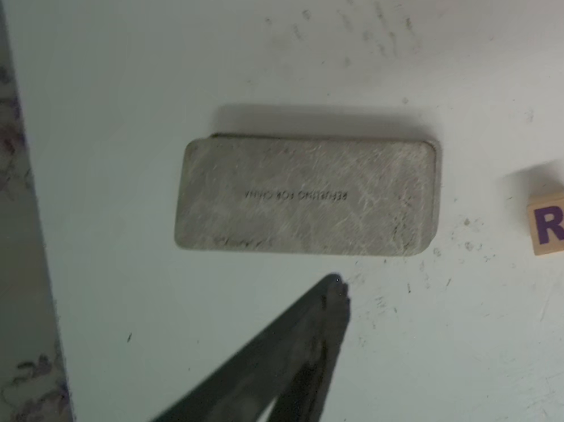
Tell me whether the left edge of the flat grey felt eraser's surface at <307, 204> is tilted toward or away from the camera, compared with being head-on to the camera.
Away
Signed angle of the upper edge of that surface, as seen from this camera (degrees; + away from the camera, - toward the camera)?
-7
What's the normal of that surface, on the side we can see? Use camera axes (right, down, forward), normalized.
x=-0.57, y=0.10, z=-0.82
